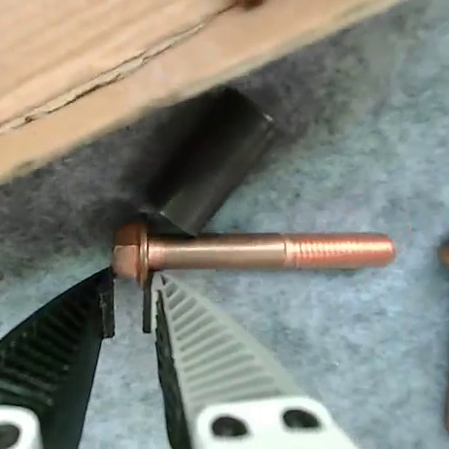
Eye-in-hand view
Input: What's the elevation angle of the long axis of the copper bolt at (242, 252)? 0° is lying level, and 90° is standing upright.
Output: 2°
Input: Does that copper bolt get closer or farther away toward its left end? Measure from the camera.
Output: Closer
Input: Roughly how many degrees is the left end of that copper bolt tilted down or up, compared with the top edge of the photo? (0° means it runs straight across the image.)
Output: Down by 2°
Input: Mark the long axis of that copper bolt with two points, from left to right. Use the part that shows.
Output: (112, 256) and (395, 248)
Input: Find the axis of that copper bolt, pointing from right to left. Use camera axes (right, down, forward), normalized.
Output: x=-0.98, y=0.03, z=-0.20
